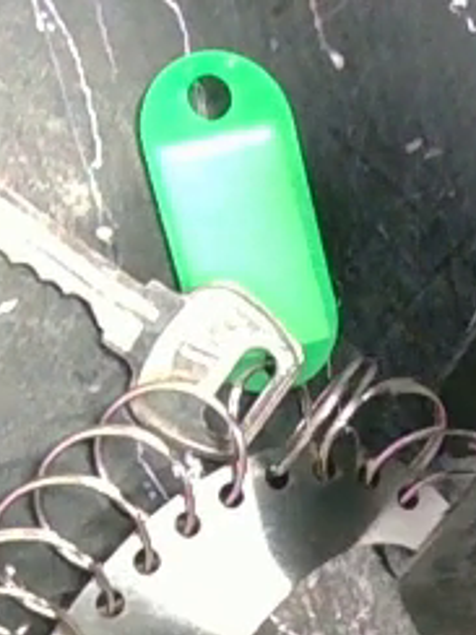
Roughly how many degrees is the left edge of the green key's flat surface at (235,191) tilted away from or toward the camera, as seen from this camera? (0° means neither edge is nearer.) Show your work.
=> Normal (right, down, forward): [0.13, -0.04, -0.99]
Result: 8° toward.
